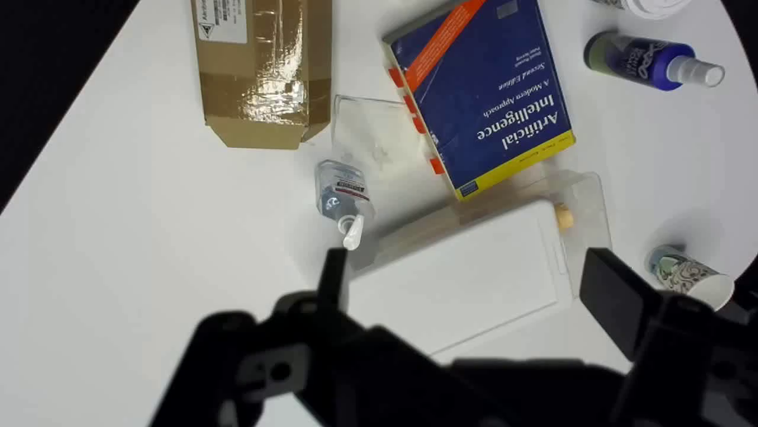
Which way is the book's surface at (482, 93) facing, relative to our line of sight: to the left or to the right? Right
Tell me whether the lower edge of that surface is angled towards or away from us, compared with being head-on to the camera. Away
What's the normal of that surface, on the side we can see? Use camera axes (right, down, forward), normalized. (0.14, 0.42, -0.89)
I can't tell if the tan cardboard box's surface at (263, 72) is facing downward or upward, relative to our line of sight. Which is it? Down
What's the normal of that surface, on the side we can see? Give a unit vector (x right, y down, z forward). (0.11, 0.48, -0.87)
